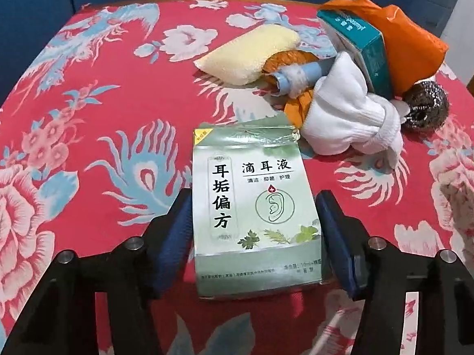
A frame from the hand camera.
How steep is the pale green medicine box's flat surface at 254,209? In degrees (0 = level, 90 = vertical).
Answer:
2°
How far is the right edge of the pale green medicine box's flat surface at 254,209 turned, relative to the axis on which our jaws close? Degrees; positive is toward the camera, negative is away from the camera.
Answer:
-4
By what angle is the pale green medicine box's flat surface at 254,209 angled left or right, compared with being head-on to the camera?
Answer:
4° right
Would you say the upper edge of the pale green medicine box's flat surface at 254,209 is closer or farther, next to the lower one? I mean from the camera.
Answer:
Farther
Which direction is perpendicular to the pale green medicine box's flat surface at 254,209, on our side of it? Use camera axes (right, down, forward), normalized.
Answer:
[0.01, -0.50, -0.87]
